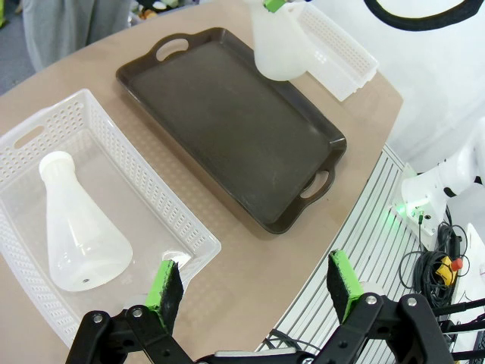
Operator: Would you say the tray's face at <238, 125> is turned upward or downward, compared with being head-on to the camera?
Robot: upward
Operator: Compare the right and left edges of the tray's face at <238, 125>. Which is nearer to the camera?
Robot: the left edge
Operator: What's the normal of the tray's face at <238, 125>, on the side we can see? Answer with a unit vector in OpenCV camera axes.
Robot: (0.35, -0.38, -0.86)
